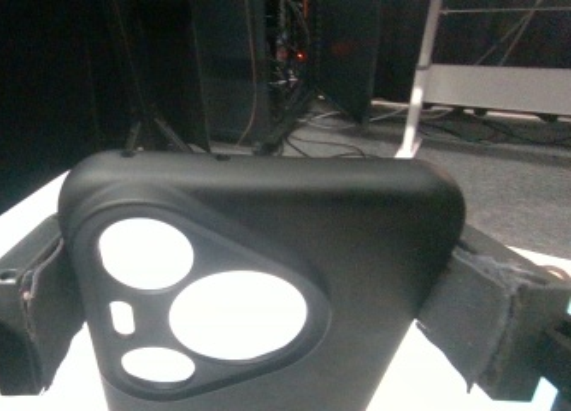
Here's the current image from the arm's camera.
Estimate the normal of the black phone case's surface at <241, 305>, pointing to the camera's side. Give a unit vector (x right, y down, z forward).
(0.16, 0.45, -0.88)
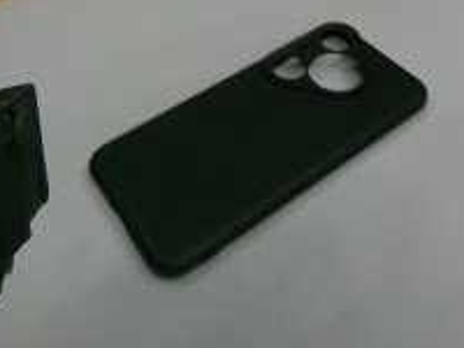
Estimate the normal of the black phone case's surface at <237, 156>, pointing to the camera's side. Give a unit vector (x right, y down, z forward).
(-0.04, -0.54, -0.84)
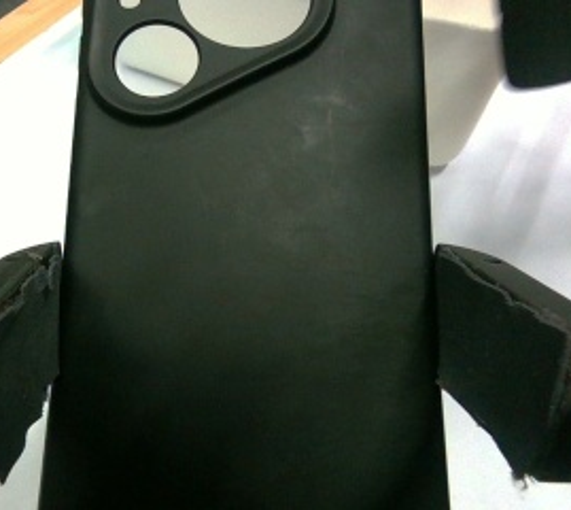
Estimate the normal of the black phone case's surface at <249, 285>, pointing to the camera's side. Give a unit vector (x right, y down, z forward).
(0.11, -0.17, -0.98)
